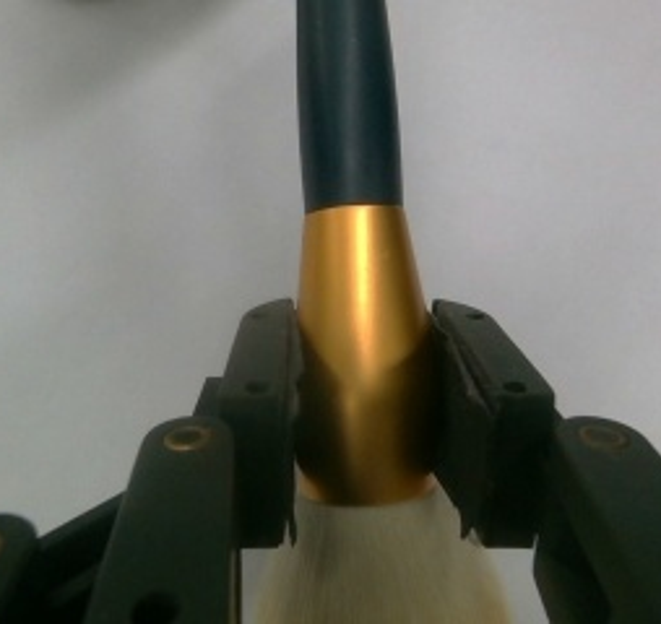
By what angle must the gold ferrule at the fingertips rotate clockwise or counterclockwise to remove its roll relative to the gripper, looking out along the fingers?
0 degrees
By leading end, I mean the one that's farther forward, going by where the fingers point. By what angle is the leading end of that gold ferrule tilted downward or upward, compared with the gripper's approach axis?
69 degrees upward
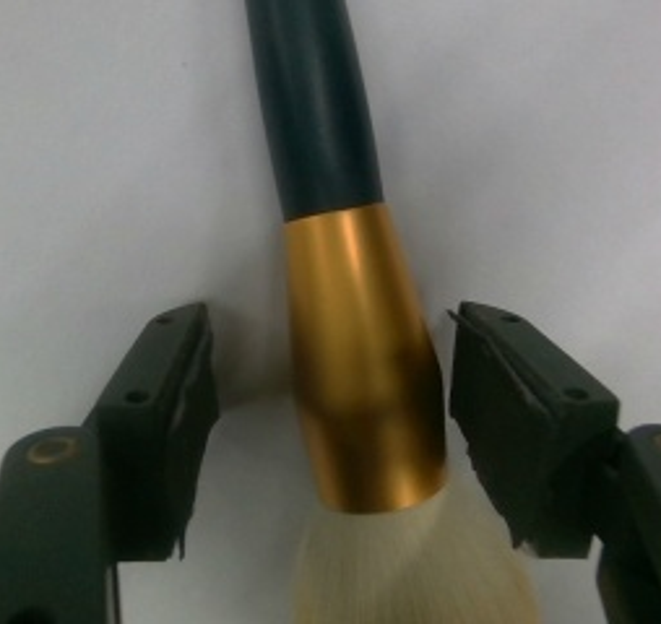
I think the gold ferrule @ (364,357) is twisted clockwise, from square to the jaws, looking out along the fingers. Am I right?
no
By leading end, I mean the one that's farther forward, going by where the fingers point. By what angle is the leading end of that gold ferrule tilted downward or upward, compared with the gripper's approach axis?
72 degrees upward
